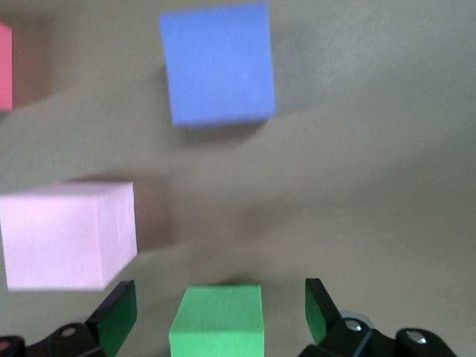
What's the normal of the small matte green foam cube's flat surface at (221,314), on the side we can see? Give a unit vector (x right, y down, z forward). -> [-0.03, -0.99, -0.15]
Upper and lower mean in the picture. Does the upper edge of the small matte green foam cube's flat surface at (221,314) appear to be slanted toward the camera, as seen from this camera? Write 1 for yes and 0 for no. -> 0
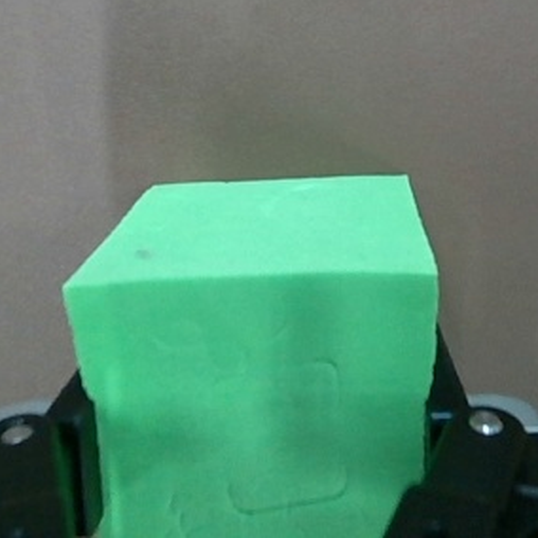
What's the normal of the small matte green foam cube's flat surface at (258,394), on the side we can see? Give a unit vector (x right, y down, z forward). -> [-0.07, 0.38, -0.92]
